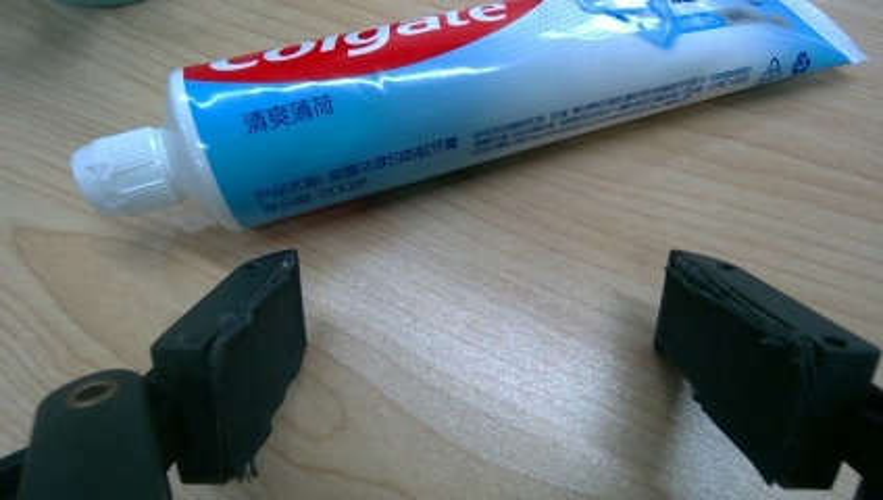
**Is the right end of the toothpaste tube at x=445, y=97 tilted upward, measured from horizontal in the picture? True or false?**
true

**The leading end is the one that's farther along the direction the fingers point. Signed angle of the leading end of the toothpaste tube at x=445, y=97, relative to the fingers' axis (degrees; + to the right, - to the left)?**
71

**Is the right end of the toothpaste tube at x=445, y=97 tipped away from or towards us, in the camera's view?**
away from us

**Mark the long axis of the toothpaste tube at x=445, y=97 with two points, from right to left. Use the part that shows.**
x=868, y=9 and x=74, y=175

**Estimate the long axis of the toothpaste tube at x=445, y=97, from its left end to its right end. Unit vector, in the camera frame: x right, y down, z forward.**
[0.93, -0.27, 0.25]

